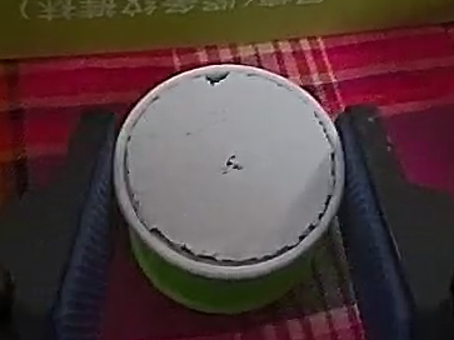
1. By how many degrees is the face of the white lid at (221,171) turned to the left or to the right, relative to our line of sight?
6 degrees right.
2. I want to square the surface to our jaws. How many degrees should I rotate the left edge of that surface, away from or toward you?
Turn it 5 degrees away from me.
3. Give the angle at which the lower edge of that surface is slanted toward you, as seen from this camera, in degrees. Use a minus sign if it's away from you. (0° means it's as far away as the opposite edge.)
21
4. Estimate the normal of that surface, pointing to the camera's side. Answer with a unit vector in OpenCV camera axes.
[0.10, -0.36, -0.93]
